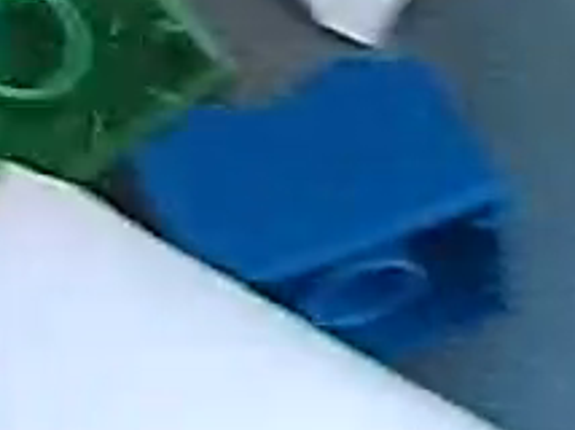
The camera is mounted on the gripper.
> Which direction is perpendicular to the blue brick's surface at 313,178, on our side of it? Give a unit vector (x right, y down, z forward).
(-0.08, -0.48, -0.88)
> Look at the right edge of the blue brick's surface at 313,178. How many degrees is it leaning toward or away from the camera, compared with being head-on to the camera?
Toward by 4 deg.
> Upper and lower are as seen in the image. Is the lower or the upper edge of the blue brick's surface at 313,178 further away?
Upper.
